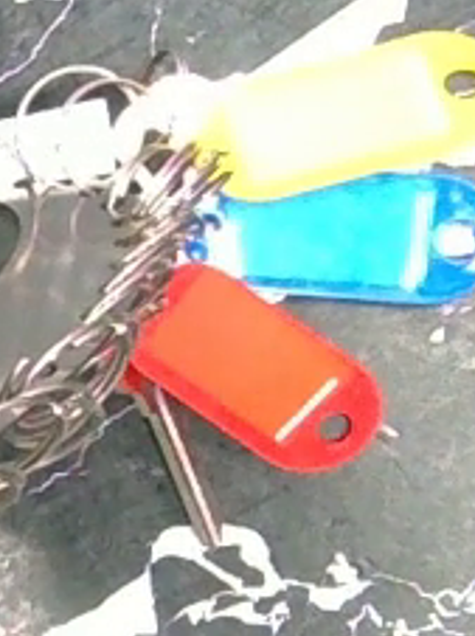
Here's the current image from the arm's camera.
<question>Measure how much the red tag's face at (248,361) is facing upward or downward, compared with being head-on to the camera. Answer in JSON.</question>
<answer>{"direction": "down", "degrees": 6}</answer>
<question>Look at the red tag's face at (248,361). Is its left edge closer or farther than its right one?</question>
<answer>closer</answer>
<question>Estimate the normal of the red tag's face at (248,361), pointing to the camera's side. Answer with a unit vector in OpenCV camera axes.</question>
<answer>[0.40, 0.06, -0.92]</answer>
